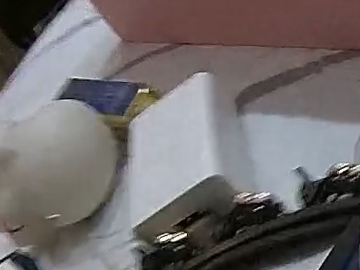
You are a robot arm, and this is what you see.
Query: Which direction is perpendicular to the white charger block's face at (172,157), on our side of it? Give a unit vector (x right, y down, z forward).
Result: x=-0.63, y=-0.56, z=-0.54
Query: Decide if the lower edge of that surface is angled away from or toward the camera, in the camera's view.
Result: toward
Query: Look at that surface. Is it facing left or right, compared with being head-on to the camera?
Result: left
